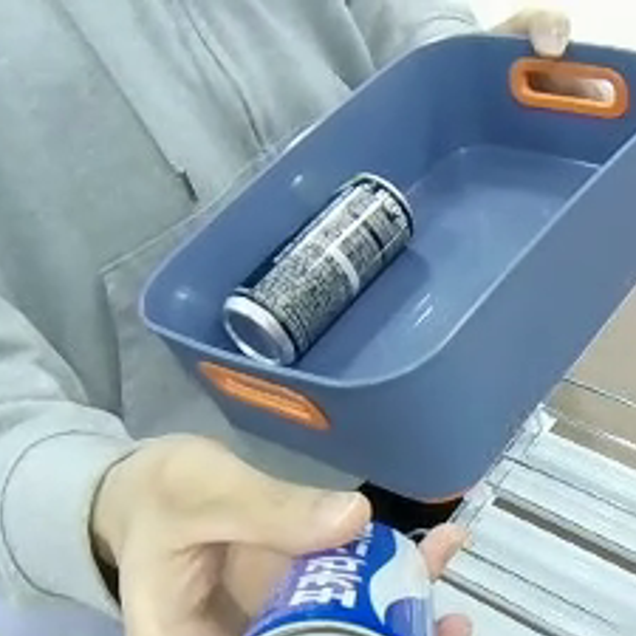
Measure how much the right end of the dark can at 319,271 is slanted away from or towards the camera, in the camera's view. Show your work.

Ends: right 401,195; left 239,349
Axis, left to right (right, down, forward): [0.62, -0.63, 0.46]
Result: away from the camera by 30 degrees

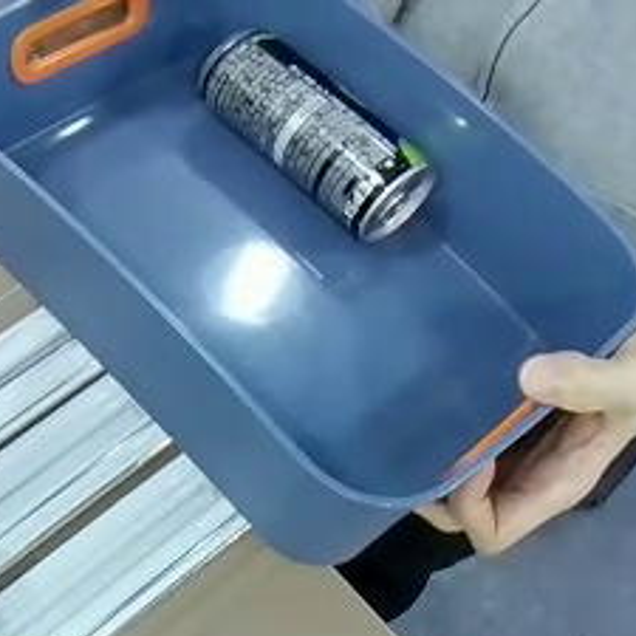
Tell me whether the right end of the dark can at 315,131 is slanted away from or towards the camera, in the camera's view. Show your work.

Ends: right 411,219; left 216,49
Axis, left to right (right, down, forward): [0.67, 0.69, -0.26]
Result: towards the camera

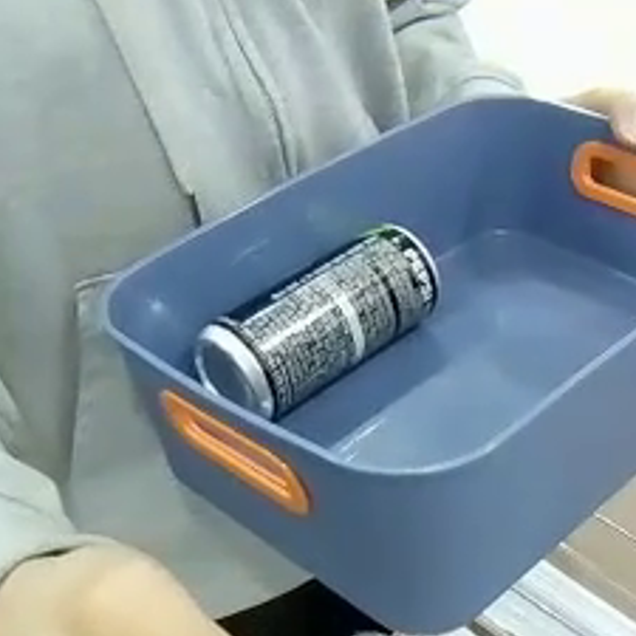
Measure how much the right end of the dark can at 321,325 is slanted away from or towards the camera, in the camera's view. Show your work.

Ends: right 432,258; left 211,394
Axis, left to right (right, down, forward): [0.72, -0.45, 0.52]
Result: away from the camera by 32 degrees

